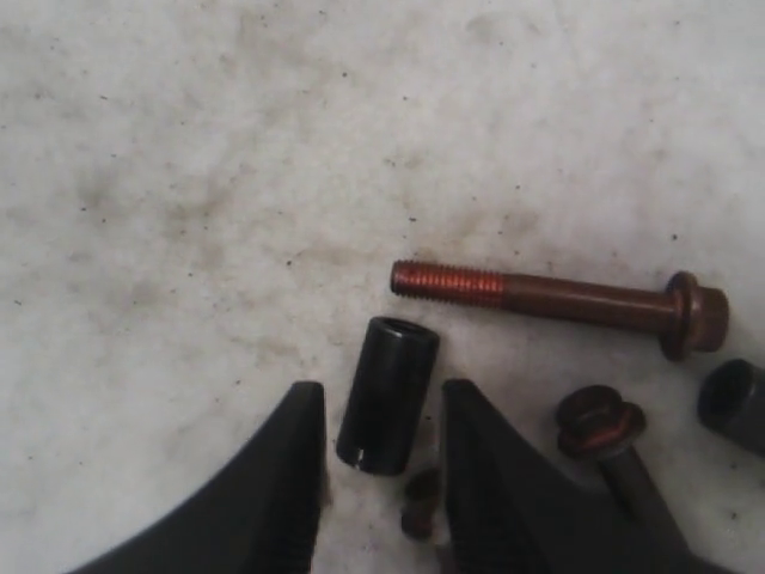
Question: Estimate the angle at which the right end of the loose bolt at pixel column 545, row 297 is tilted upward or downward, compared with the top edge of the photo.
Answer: down by 8°

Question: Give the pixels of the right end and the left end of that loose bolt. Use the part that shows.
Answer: column 728, row 324 and column 390, row 275

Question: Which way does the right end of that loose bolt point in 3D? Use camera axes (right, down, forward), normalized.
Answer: (0.98, 0.15, -0.16)

